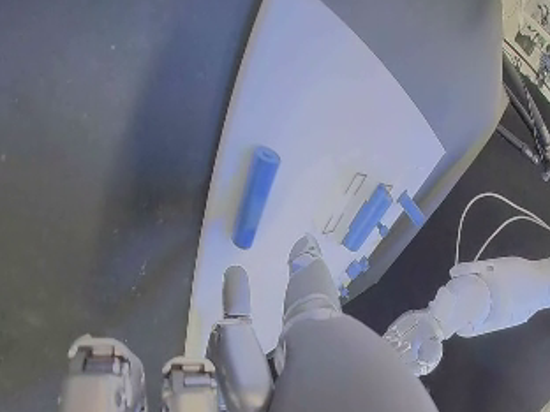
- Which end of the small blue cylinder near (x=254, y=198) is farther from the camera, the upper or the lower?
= Lower.
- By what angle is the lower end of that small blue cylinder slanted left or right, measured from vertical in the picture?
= 17° left.
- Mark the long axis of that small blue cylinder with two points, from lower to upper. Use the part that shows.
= (x=240, y=247) and (x=269, y=149)
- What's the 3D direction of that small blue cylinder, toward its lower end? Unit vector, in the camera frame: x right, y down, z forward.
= (-0.35, 0.80, 0.49)
